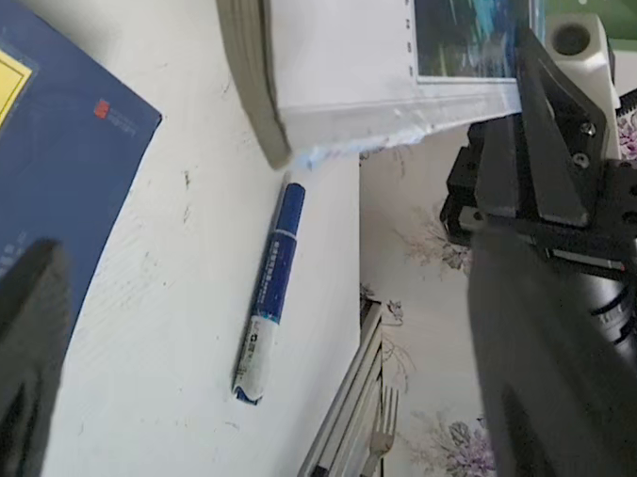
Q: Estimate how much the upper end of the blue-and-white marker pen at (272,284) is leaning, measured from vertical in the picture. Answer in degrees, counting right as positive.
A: 14
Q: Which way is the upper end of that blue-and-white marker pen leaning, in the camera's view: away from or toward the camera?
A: Away.
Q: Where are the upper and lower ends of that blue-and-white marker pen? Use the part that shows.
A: (297,182) and (244,401)
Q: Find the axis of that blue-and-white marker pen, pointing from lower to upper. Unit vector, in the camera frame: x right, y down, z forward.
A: (0.24, -0.92, 0.30)
